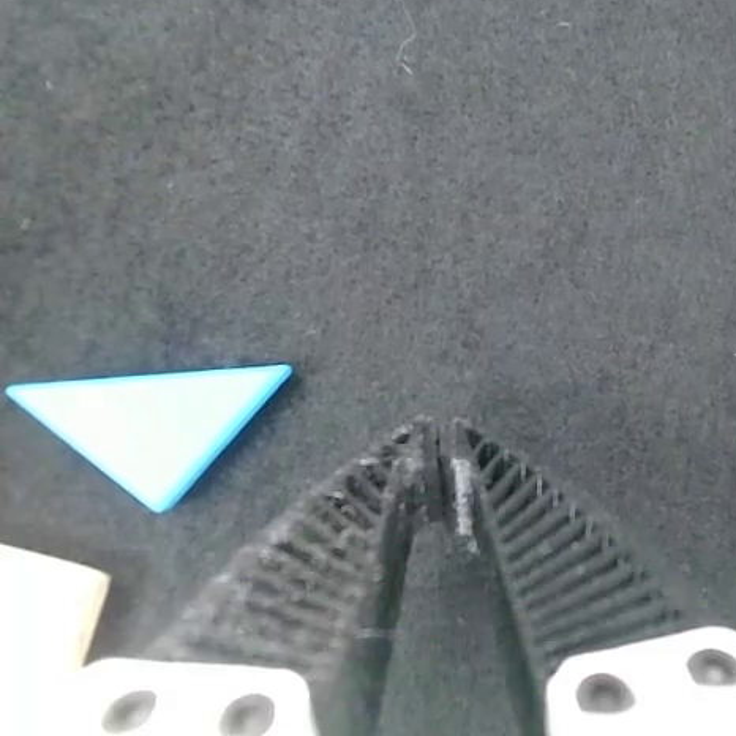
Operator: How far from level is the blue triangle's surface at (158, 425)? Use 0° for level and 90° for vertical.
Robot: 1 degree.
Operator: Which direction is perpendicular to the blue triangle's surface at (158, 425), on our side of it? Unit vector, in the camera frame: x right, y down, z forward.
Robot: x=-0.03, y=-0.08, z=-1.00
